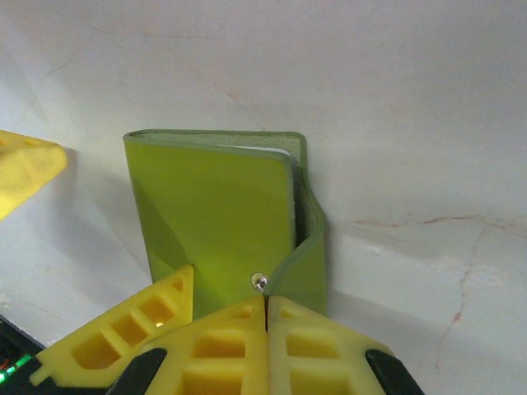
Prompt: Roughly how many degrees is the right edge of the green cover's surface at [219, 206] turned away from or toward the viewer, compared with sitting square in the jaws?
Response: toward by 28 degrees

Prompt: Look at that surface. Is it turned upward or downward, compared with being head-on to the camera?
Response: down

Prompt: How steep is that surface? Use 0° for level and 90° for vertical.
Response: 0 degrees

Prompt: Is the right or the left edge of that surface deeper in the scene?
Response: left

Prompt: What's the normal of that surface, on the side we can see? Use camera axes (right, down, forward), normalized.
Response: x=-0.47, y=0.34, z=-0.81

